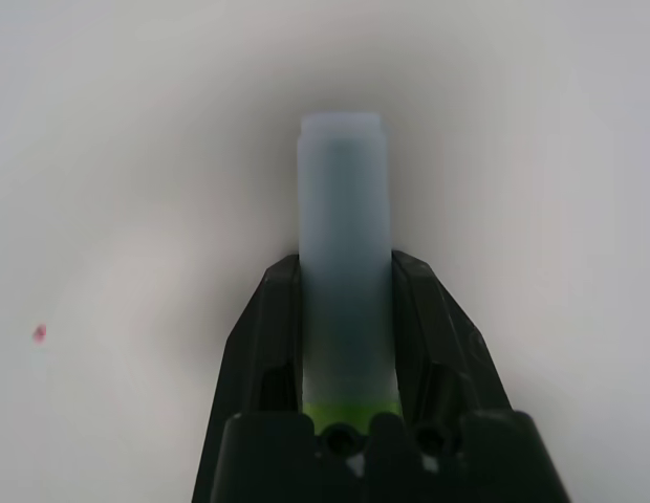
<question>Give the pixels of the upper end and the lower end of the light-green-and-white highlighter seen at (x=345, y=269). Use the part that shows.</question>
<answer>(x=340, y=112) and (x=349, y=431)</answer>
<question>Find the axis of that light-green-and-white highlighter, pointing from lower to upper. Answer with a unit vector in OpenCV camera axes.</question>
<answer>(-0.02, -1.00, 0.09)</answer>
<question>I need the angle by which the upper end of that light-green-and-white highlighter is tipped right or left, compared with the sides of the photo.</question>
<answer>2 degrees left.</answer>
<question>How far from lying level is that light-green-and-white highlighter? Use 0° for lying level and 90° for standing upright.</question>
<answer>4 degrees.</answer>
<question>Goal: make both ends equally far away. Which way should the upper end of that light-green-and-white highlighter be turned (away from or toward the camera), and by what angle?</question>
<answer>Turn it 3 degrees toward the camera.</answer>
